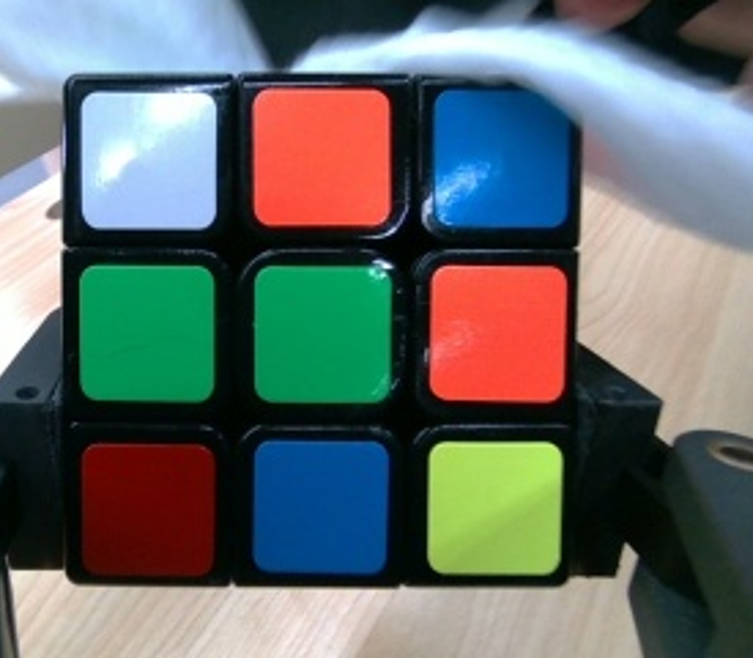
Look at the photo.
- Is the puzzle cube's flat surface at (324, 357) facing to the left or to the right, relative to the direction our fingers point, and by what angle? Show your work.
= Normal (right, down, forward): (0.20, 0.09, -0.98)
Fingers: (-0.23, -0.30, 0.92)
Result: Left by 3 degrees.
